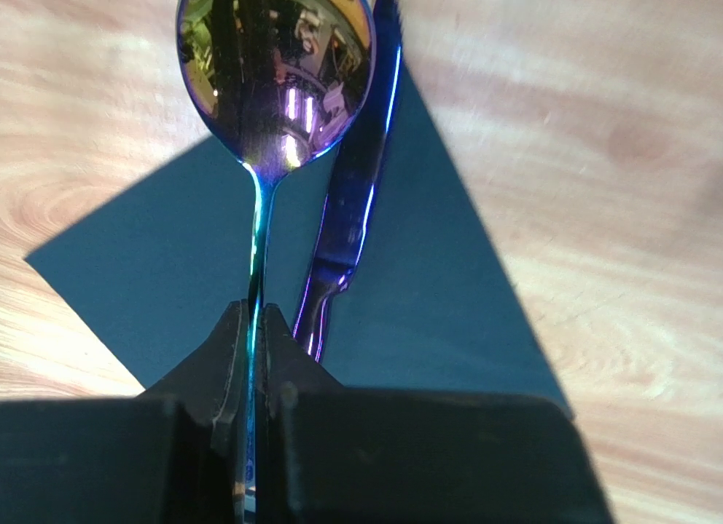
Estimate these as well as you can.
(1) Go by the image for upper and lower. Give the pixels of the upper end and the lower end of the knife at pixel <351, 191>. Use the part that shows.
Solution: <406, 2> and <303, 357>
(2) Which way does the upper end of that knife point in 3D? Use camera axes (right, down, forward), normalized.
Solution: [0.27, -0.82, -0.51]
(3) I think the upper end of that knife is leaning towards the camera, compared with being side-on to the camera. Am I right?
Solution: yep
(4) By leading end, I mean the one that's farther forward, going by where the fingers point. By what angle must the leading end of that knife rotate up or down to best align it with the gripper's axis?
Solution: turn it 73 degrees down
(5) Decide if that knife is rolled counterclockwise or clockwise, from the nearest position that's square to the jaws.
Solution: clockwise
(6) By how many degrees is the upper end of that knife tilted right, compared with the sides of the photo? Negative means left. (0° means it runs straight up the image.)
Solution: 16
